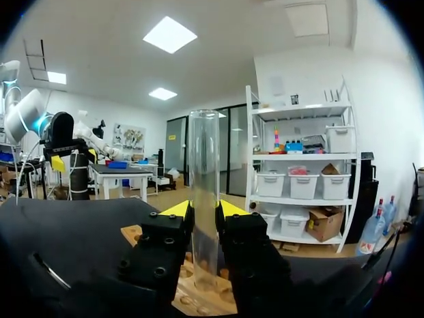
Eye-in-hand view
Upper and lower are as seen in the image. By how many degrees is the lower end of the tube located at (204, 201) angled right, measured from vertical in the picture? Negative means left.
1
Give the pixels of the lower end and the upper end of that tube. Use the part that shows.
(207, 290) and (203, 110)
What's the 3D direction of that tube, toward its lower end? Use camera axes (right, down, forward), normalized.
[0.01, 1.00, 0.00]
